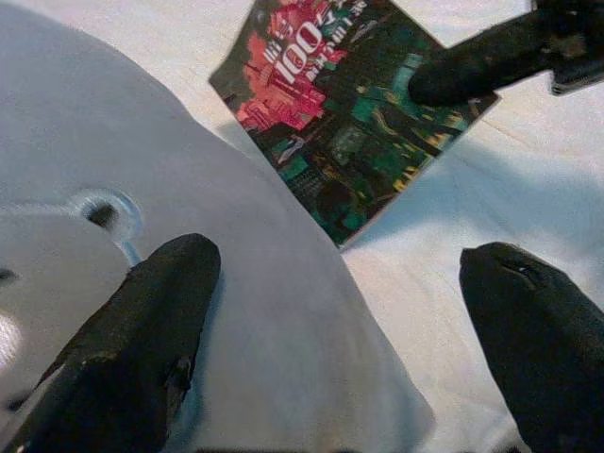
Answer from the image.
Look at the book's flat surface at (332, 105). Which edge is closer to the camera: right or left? the right edge
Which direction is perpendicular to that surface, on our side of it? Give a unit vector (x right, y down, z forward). (-0.61, 0.12, -0.79)
